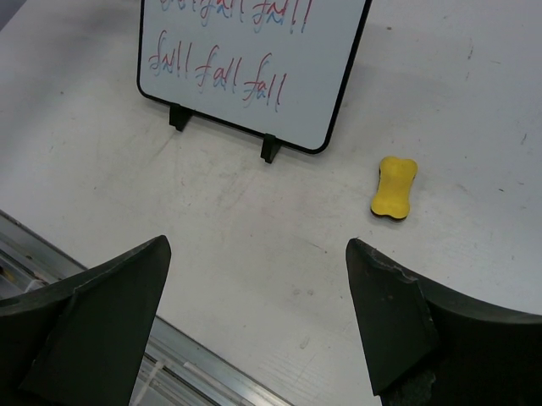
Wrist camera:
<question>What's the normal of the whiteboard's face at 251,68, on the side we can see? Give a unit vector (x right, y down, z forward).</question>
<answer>(-0.43, 0.27, -0.86)</answer>
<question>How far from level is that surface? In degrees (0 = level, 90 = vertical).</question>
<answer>38 deg</answer>
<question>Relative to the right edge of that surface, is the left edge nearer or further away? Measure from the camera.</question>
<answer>further away</answer>
